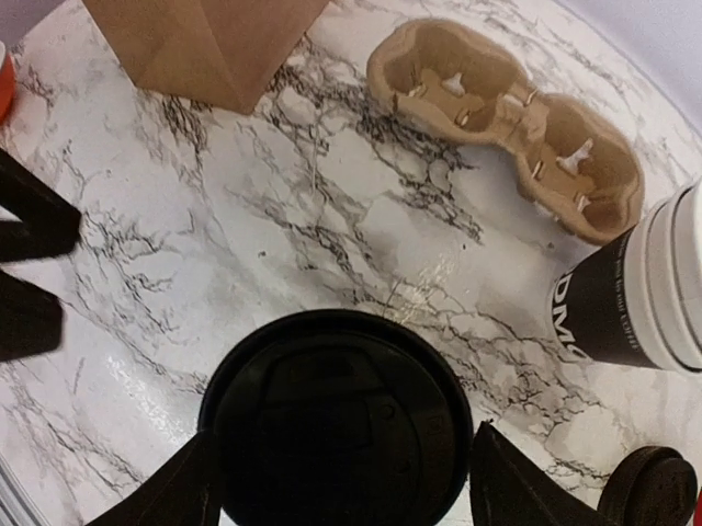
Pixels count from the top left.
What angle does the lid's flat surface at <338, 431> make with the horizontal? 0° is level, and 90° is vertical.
2 degrees
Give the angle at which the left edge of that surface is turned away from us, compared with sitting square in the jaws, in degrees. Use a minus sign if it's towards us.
0
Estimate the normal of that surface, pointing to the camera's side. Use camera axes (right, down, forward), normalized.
[0.02, -0.22, -0.98]
